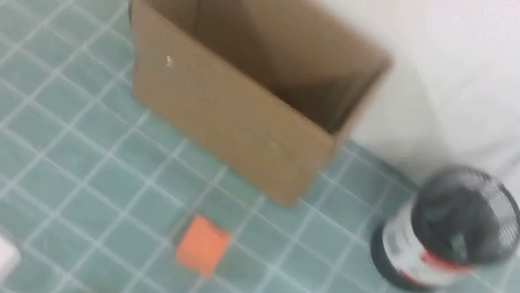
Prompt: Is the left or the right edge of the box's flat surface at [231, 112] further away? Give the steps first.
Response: Normal (right, down, forward): (-0.55, 0.67, -0.50)
Result: The left edge

